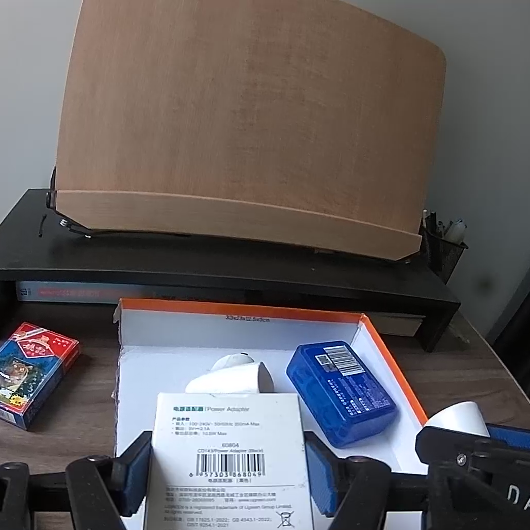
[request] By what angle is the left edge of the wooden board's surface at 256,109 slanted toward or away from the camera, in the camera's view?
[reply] 16° toward the camera
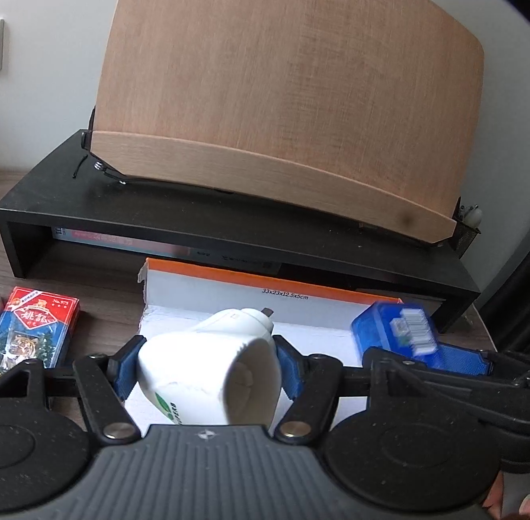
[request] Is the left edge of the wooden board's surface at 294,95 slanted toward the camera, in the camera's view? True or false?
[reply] true
